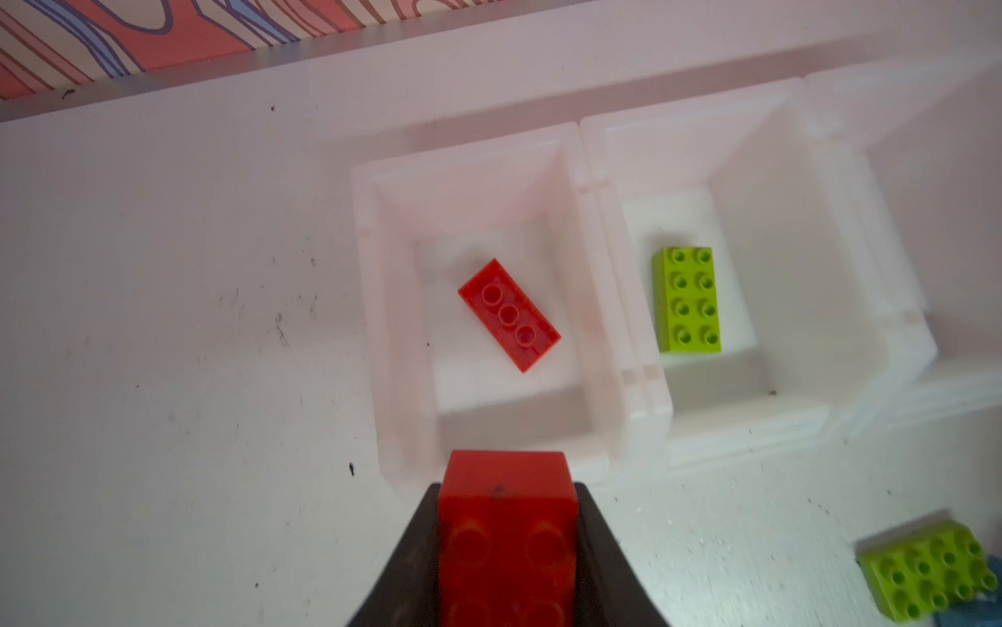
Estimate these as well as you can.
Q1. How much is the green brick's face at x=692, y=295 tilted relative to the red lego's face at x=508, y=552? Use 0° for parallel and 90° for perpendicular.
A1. 12 deg

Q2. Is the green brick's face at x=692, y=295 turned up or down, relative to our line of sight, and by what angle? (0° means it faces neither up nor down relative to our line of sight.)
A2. Up by 14 deg

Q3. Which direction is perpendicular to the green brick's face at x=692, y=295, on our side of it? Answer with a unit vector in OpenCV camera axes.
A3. x=-0.04, y=-0.17, z=-0.98

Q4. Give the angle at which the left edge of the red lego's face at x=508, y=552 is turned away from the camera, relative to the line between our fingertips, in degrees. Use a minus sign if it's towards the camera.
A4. -1

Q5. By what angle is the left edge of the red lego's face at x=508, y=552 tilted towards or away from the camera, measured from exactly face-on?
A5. Towards the camera by 2 deg

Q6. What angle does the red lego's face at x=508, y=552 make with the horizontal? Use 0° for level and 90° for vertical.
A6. 12 deg

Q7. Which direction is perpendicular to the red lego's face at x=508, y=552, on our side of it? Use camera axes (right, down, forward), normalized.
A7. x=0.02, y=0.02, z=-1.00

